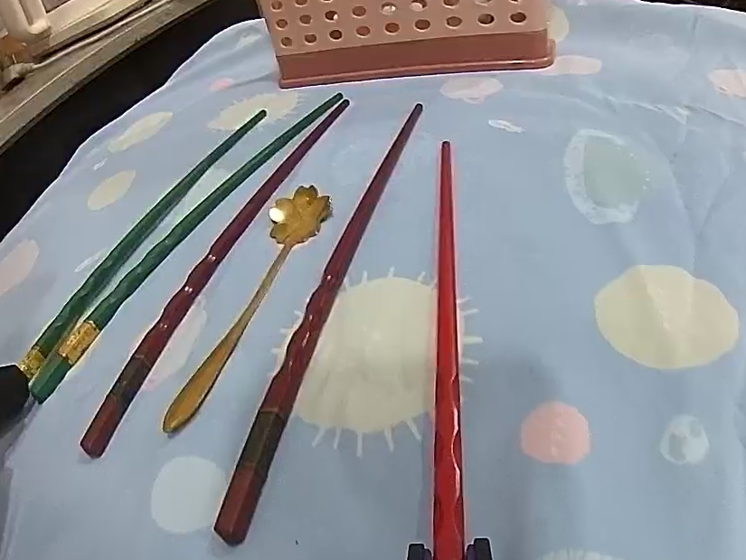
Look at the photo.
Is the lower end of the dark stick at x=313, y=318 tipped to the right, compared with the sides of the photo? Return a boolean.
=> false
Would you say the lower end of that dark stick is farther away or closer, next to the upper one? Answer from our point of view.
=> closer
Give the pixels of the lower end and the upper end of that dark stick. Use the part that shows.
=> x=225, y=542 and x=420, y=103
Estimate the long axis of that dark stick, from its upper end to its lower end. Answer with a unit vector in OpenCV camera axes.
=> [-0.26, 0.67, -0.70]
